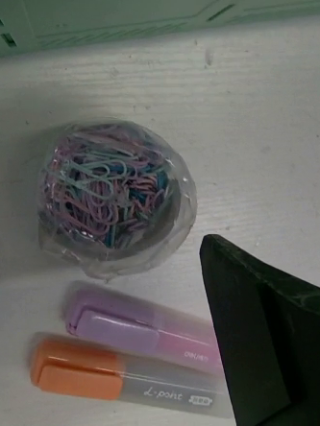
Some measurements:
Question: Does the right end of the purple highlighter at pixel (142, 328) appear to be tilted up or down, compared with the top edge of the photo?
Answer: down

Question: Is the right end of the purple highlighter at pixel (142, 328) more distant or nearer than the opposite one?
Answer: more distant

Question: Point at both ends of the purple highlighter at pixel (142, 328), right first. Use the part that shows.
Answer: (227, 354) and (62, 303)

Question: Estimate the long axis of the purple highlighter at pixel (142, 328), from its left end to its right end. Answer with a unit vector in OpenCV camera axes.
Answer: (0.88, 0.34, 0.34)

